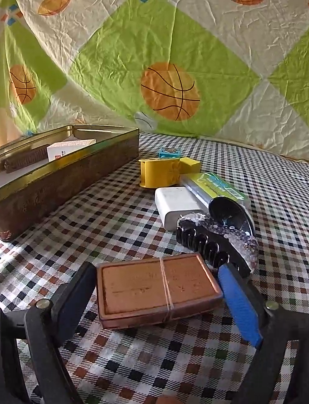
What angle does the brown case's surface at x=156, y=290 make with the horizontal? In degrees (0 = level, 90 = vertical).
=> 3°
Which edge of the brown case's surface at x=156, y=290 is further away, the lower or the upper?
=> upper
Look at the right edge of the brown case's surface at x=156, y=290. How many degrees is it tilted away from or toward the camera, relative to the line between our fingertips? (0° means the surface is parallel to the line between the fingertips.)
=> 4° away
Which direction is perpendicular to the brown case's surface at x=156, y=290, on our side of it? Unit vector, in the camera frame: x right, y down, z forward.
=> x=0.06, y=-0.87, z=-0.49
